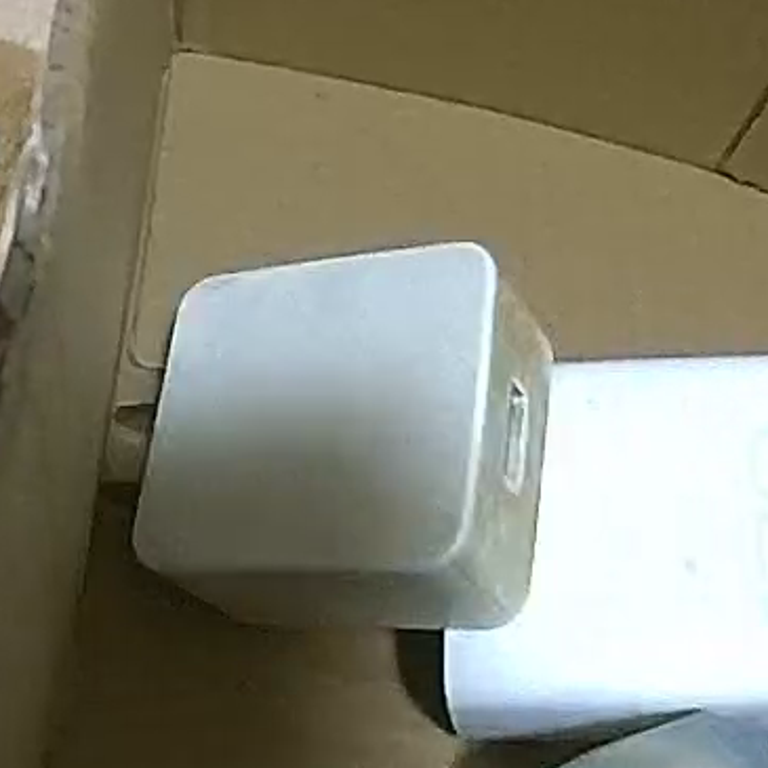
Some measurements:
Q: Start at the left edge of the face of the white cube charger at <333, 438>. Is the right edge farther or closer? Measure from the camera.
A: Closer
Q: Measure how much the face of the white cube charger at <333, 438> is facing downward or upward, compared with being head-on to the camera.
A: Upward by 26°
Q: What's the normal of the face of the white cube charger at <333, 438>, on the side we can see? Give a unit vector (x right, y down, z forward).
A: x=-0.41, y=-0.42, z=-0.81
